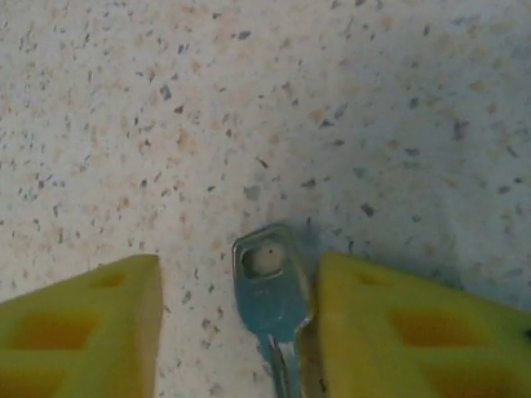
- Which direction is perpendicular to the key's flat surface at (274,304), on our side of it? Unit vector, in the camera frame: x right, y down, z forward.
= [-0.55, -0.06, -0.84]
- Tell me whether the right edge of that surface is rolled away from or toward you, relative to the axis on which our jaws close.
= toward
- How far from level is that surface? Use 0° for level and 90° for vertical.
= 1°
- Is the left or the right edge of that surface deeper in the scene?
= left
